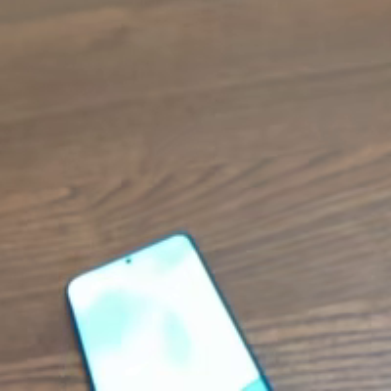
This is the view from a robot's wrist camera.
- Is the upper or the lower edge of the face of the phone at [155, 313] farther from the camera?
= upper
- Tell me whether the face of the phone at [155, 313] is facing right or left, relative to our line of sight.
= left
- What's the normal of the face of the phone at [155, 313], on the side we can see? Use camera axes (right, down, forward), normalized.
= (-0.16, -0.70, -0.70)
